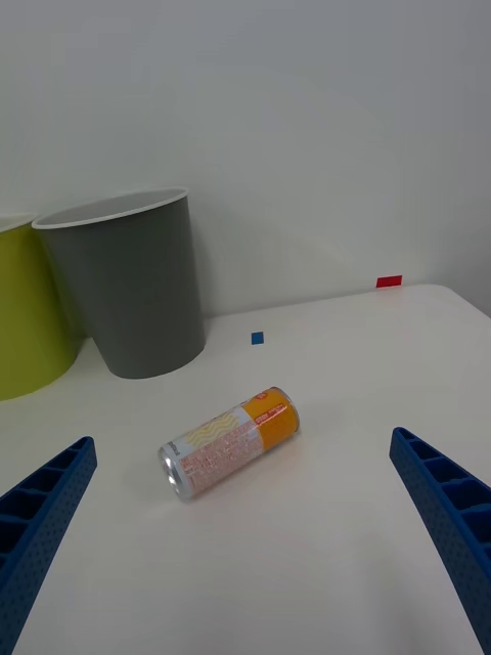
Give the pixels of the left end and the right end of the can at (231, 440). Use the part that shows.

(168, 479) and (291, 402)

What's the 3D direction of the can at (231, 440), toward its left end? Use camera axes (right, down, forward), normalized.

[-0.81, 0.40, -0.44]

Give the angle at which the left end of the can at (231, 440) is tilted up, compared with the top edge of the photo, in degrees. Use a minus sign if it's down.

-32

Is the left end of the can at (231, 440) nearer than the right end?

yep

